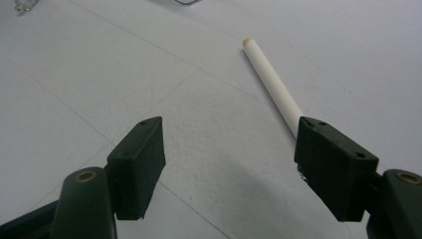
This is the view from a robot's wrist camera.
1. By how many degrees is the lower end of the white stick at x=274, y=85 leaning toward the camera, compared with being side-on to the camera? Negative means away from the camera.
36
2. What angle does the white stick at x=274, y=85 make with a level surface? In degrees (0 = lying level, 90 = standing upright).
1 deg
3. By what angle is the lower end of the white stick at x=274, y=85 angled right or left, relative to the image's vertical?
right by 32 deg
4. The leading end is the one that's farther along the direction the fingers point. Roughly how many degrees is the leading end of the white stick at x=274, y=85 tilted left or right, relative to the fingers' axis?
left by 20 deg
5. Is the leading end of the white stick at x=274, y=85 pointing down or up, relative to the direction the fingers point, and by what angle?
up by 37 deg
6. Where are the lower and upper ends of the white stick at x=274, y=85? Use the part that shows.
x=303, y=133 and x=245, y=39
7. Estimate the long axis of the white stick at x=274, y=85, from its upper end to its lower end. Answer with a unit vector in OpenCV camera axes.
[0.28, 0.79, -0.54]
